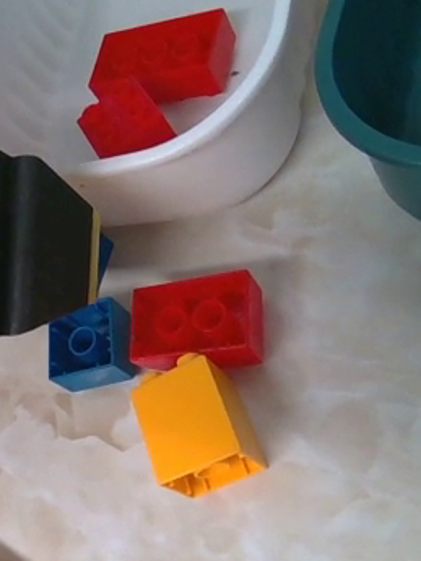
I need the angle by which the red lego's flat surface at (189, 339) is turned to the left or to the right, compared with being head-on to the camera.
to the left by 20 degrees
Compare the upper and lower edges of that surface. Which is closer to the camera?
the lower edge
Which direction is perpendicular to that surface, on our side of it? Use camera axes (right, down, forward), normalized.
[-0.31, -0.37, -0.88]
